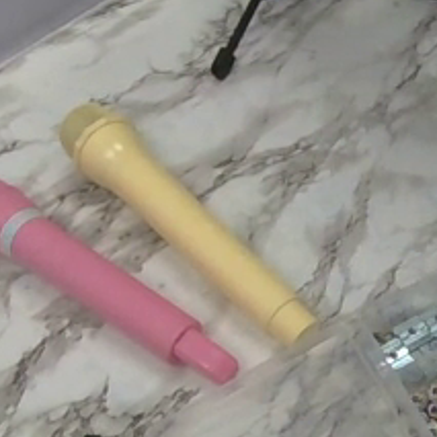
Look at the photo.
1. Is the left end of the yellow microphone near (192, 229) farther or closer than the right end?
farther
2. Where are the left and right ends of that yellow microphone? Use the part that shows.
(68, 115) and (305, 333)
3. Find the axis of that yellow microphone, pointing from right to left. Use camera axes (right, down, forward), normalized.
x=-0.65, y=-0.59, z=0.48
